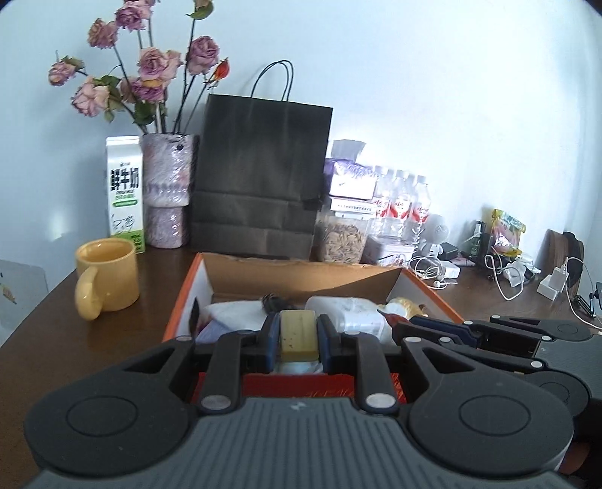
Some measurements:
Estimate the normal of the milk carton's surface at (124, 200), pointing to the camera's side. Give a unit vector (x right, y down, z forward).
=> x=0.72, y=0.30, z=-0.63
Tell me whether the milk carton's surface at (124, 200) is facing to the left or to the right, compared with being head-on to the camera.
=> right
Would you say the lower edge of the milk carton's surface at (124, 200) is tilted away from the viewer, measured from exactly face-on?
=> yes
